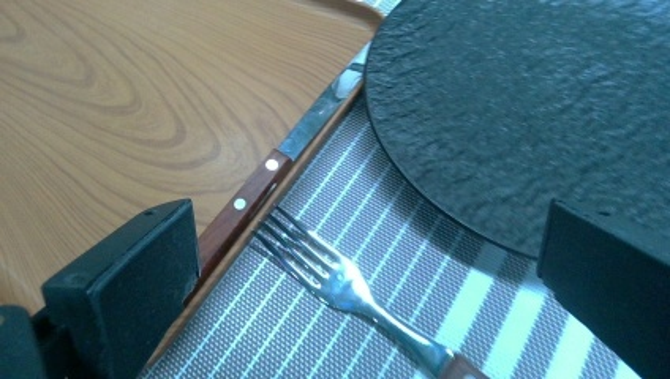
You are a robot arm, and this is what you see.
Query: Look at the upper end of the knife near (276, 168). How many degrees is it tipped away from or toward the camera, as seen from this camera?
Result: away by 23 degrees
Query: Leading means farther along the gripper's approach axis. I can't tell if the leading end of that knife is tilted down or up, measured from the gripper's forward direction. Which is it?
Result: up
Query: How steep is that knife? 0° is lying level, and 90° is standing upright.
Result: 4 degrees
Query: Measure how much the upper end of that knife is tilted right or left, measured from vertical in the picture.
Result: right by 39 degrees
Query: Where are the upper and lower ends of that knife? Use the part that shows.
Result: (374, 48) and (173, 294)
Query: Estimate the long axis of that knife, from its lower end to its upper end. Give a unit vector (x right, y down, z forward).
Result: (0.54, -0.76, 0.37)
